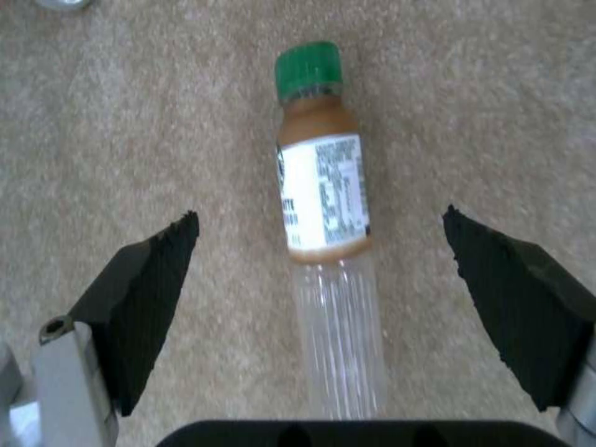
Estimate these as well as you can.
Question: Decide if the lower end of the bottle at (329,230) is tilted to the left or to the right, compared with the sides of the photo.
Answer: Right

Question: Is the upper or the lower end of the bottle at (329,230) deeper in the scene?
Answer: Lower

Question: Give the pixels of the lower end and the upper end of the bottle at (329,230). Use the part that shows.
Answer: (357,420) and (303,45)

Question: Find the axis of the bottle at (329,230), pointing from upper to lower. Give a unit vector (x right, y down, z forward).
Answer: (0.20, 0.97, 0.12)

